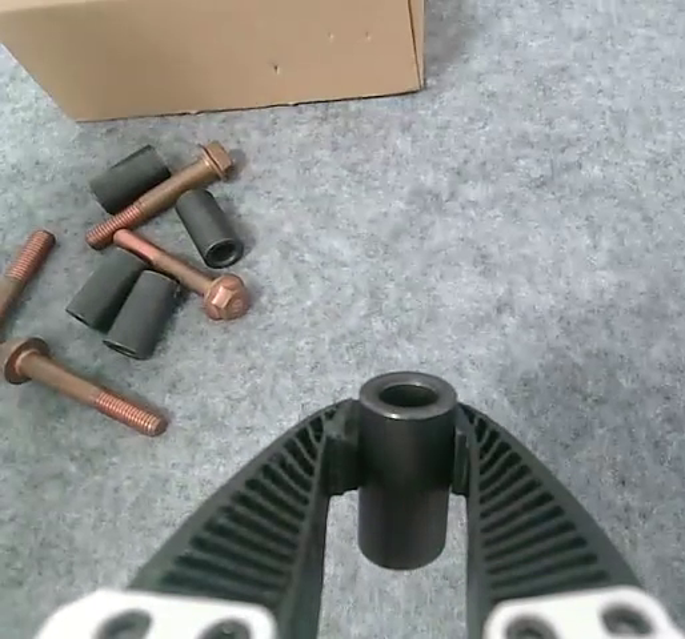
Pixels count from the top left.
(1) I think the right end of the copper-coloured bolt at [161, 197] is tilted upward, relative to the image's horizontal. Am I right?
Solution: yes
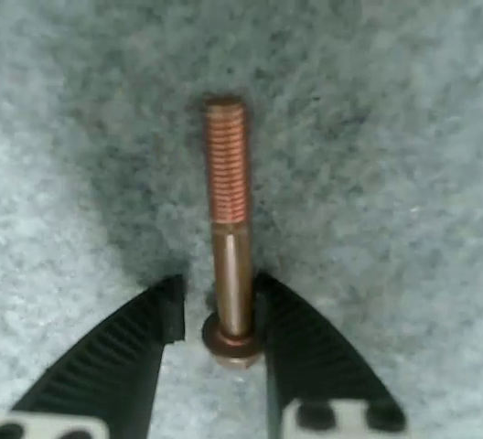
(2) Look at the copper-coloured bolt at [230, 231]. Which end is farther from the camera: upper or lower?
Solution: lower
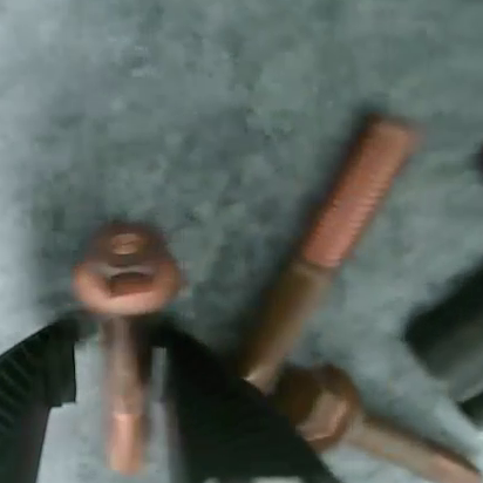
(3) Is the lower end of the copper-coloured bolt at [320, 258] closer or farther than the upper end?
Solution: farther
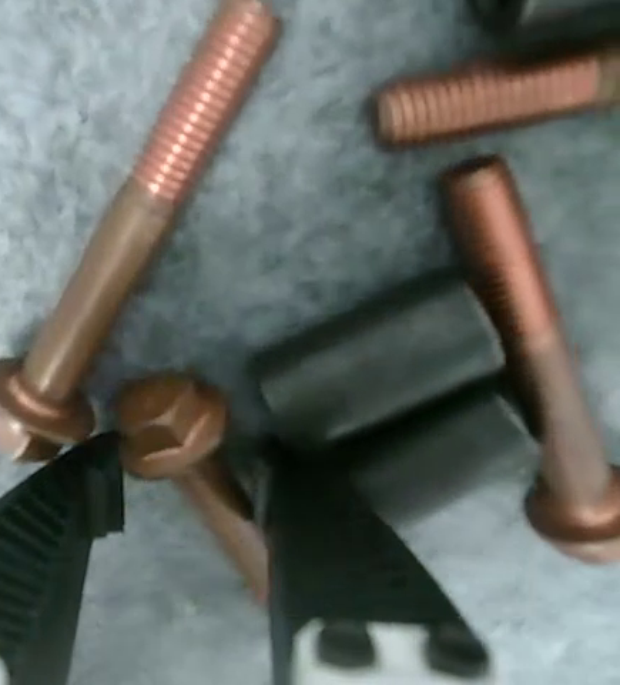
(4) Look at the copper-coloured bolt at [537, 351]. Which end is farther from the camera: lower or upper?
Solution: lower
